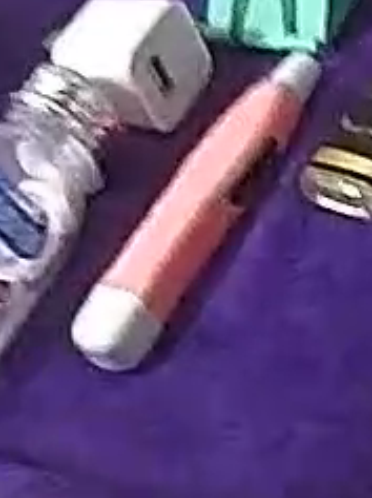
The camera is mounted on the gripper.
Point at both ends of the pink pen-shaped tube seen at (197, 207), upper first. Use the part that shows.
(307, 54) and (95, 366)

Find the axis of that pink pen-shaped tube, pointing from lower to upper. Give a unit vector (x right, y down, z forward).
(0.53, -0.77, 0.36)

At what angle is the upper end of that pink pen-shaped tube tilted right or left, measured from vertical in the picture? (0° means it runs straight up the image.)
Right by 34 deg

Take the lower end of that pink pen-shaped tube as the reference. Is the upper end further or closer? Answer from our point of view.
Further

